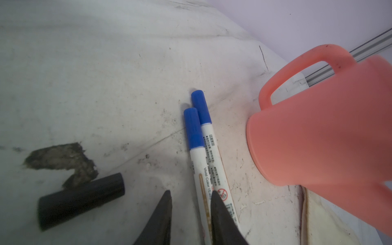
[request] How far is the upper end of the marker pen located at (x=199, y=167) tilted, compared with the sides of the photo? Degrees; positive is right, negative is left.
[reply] -9
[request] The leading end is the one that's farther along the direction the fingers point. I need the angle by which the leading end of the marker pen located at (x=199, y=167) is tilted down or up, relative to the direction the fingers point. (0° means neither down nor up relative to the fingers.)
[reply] Up by 47 degrees.
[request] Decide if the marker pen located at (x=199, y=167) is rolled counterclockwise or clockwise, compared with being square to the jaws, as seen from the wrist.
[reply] Counterclockwise.
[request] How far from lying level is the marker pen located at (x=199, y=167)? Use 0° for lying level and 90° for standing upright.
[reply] 3 degrees.
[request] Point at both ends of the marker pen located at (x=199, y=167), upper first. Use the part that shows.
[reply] (x=190, y=107) and (x=211, y=244)
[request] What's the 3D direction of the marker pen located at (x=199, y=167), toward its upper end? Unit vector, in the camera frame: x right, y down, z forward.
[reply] x=-0.16, y=-0.95, z=0.26
